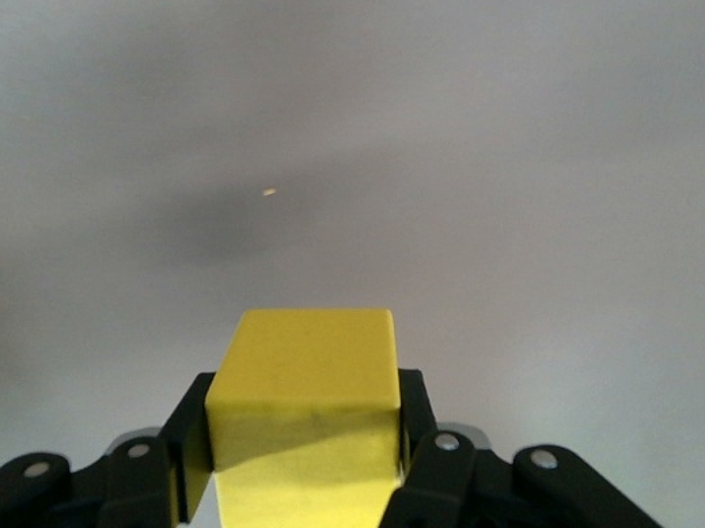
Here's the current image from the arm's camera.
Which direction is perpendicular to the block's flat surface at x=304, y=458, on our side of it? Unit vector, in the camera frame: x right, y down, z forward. [-0.06, 0.39, -0.92]
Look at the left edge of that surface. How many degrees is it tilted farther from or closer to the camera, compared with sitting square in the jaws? Farther by 5°.
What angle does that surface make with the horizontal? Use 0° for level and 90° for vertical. 12°.
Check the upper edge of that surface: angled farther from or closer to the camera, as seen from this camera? Closer.
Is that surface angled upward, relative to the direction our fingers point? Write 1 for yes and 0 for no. 0
